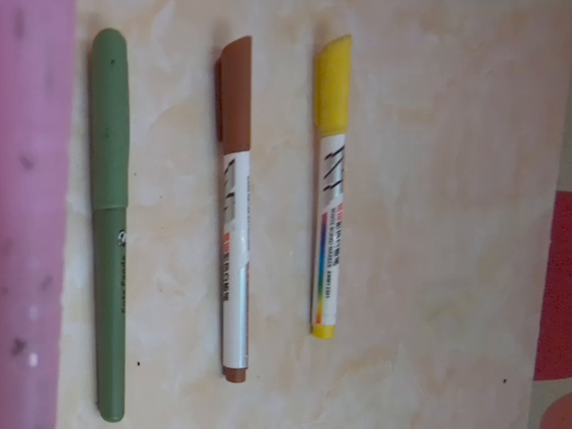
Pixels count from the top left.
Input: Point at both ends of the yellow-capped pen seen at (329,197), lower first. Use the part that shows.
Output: (325,338) and (333,39)
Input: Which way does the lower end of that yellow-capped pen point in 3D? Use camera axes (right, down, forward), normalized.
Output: x=0.05, y=1.00, z=0.03
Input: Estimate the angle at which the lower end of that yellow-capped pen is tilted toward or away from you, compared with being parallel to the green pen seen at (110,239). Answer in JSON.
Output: {"direction": "away", "degrees": 3}
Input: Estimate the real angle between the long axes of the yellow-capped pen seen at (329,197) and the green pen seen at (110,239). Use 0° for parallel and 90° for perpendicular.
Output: 4°
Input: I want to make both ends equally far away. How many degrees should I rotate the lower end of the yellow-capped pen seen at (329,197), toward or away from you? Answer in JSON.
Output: {"turn": "toward", "degrees": 1}
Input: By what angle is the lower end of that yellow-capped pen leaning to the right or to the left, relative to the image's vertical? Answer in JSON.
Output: {"direction": "left", "degrees": 1}
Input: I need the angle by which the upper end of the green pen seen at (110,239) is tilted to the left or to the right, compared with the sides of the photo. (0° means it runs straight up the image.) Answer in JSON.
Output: {"direction": "none", "degrees": 0}
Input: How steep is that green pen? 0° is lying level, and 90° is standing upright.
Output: 2°
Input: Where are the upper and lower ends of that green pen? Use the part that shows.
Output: (108,28) and (110,421)
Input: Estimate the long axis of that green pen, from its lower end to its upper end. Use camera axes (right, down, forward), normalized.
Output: x=0.00, y=-1.00, z=0.02
